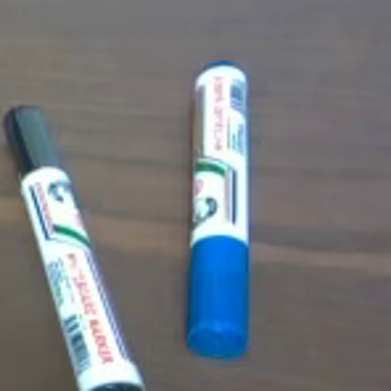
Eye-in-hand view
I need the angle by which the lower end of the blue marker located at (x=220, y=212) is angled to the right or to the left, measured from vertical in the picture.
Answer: 0 degrees
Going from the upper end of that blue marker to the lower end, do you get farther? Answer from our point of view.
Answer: no
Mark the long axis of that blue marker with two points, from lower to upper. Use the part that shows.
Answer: (x=220, y=358) and (x=220, y=64)
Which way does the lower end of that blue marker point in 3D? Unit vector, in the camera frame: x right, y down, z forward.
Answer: (0.00, 0.67, -0.74)
